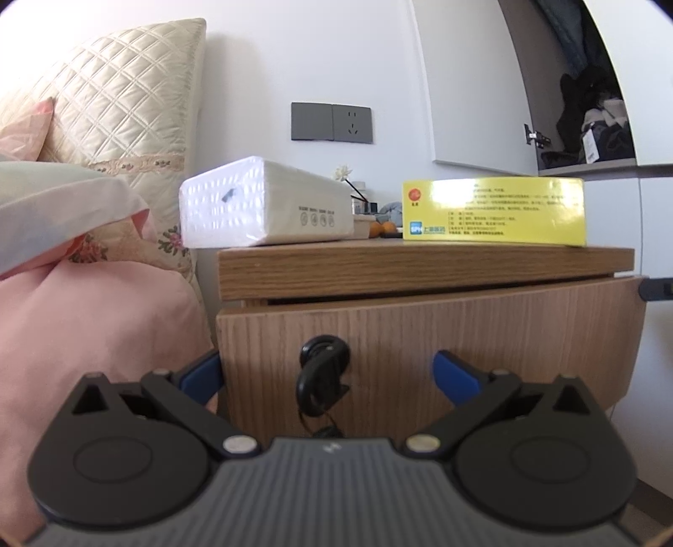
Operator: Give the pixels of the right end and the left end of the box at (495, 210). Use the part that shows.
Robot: (585, 213) and (402, 212)
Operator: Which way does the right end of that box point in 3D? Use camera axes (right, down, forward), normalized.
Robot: (0.82, 0.05, -0.57)
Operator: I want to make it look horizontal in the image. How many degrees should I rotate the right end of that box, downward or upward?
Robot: 0 deg
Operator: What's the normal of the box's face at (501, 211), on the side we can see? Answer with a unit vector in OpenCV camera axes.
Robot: (-0.57, 0.10, -0.81)
